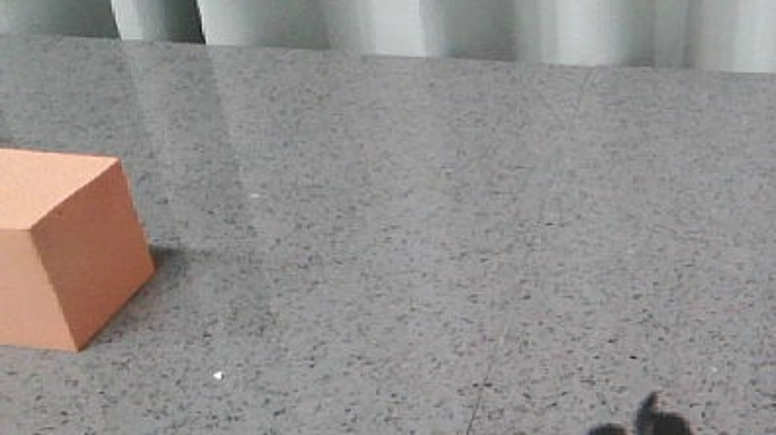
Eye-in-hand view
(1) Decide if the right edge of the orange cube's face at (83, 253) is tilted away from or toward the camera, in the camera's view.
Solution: Away from the camera
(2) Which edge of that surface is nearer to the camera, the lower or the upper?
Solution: The upper edge
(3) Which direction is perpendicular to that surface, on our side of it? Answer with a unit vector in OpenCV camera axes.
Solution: (0.92, 0.08, -0.38)
